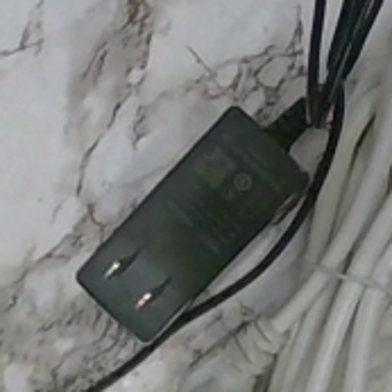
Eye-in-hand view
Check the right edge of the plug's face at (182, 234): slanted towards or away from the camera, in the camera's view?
towards
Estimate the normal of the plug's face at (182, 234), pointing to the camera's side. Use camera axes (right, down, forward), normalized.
(-0.13, -0.01, -0.99)
